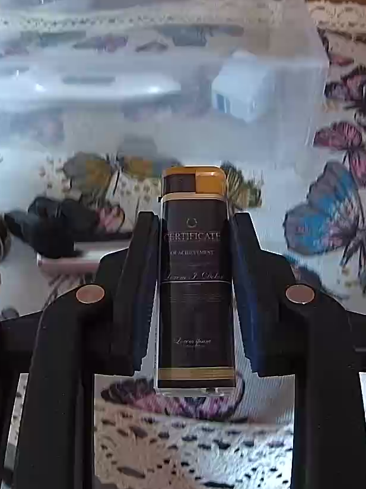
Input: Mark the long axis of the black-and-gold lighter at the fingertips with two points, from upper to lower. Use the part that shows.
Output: [198, 166] and [194, 394]
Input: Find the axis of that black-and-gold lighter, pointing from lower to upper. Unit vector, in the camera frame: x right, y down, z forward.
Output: x=0.03, y=-0.91, z=0.42
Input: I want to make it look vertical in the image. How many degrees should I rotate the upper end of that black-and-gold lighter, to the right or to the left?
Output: Turn it 1 degree to the left.
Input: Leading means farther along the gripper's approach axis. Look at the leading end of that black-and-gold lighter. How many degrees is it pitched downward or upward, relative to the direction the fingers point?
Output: 33 degrees upward.
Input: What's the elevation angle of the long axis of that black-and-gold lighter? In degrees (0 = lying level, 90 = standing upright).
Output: 7 degrees.
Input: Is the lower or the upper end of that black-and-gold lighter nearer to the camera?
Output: The lower end.
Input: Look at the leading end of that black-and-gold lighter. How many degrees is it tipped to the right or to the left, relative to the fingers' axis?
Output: 1 degree to the right.
